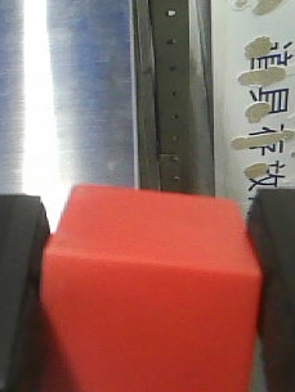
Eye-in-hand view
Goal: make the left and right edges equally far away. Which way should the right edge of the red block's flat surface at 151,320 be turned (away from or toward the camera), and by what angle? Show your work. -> Normal (right, down, forward): (0.02, 0.41, -0.91)
Result: turn it 2° toward the camera
